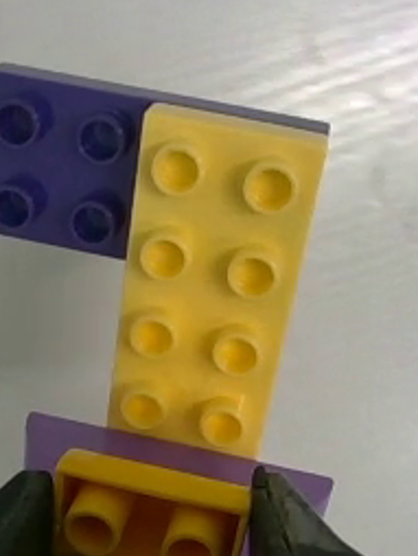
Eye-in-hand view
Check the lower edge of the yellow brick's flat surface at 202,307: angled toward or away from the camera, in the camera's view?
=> away
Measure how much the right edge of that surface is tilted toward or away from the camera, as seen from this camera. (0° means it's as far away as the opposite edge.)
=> 5 deg toward
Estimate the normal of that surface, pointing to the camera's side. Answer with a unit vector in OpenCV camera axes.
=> x=-0.07, y=0.31, z=-0.95
